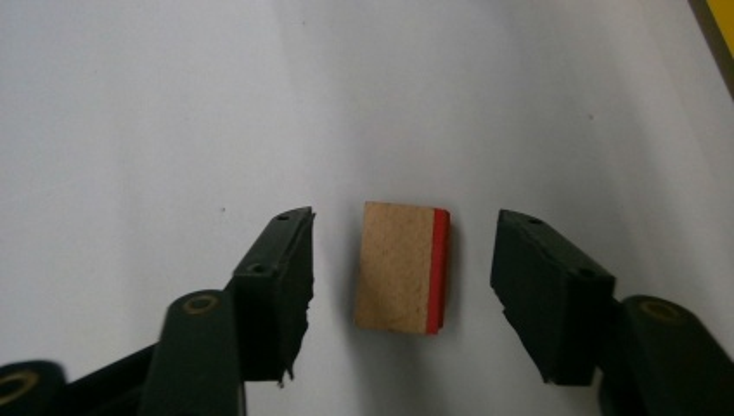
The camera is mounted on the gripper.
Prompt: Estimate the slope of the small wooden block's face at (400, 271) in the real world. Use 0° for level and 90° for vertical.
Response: 2°.

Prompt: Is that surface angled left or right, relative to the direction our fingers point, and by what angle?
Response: 8° left.

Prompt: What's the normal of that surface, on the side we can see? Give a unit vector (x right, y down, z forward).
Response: [-0.11, -0.16, -0.98]

